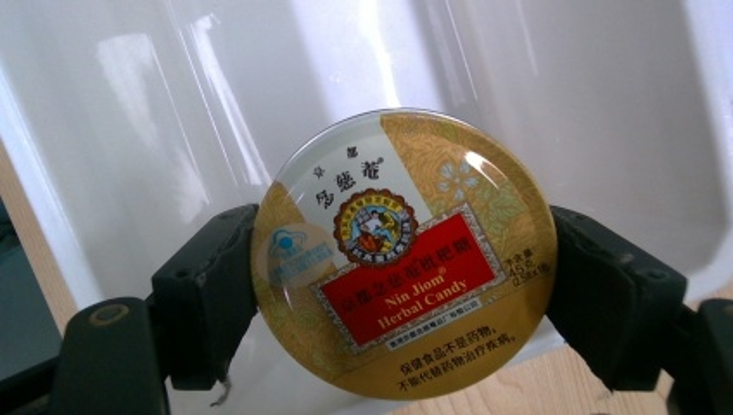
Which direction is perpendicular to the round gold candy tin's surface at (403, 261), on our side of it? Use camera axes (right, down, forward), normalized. x=-0.01, y=0.22, z=-0.98
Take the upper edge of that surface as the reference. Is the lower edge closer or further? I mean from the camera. Further
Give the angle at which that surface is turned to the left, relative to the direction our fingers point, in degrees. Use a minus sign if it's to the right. 1
